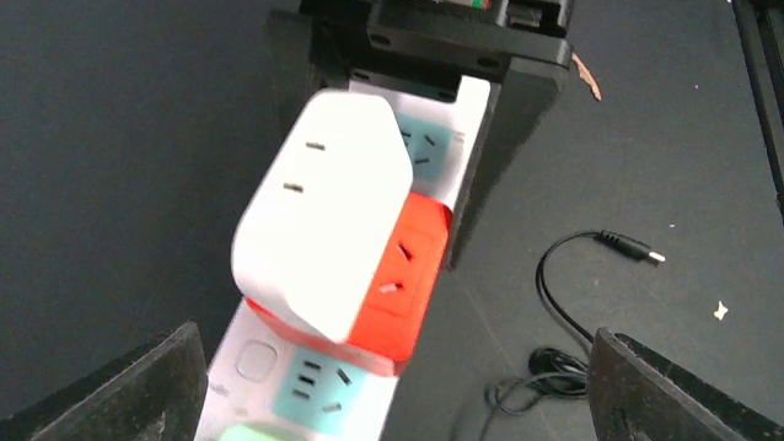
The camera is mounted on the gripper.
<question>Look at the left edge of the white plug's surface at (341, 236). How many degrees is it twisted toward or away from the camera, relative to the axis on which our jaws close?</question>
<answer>toward by 66°</answer>
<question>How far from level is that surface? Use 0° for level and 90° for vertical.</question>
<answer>75°</answer>
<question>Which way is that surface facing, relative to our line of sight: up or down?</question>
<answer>down</answer>
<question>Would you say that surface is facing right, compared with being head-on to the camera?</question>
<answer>yep</answer>
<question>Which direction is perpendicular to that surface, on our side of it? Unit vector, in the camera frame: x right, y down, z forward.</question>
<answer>x=0.91, y=0.22, z=-0.36</answer>
